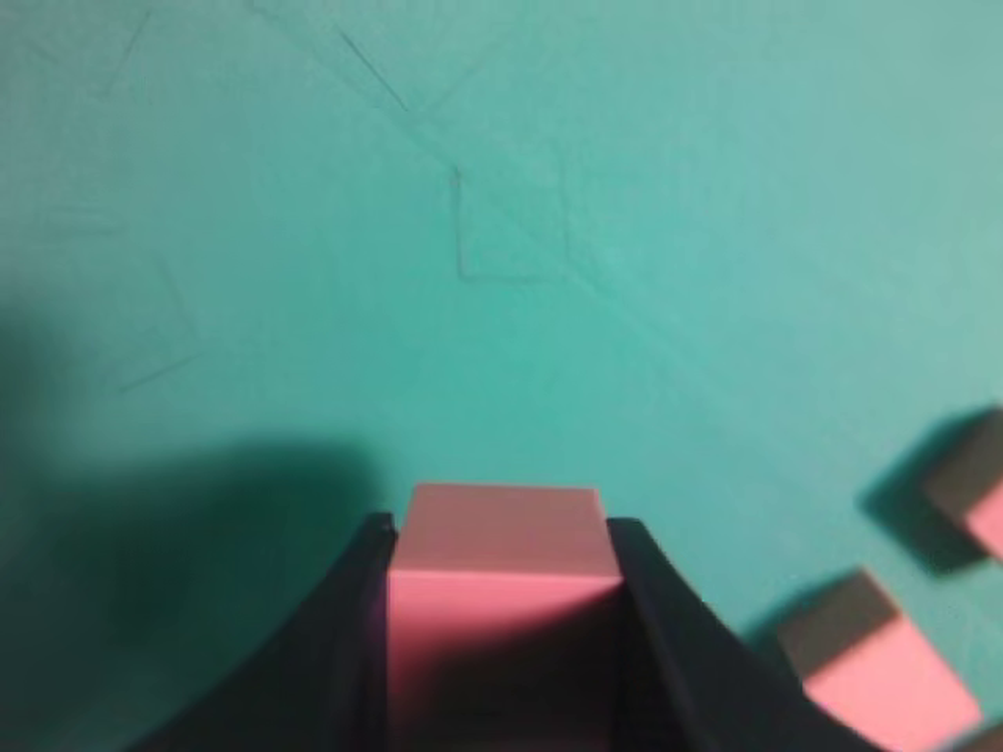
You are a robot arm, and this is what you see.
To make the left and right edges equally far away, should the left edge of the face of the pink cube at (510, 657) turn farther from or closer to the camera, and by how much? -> turn it 1 degree closer to the camera
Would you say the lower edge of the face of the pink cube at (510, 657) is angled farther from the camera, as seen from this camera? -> yes
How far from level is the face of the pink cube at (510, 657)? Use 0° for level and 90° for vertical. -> 8 degrees
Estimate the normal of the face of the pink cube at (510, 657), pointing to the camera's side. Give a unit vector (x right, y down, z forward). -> [-0.02, 0.24, -0.97]
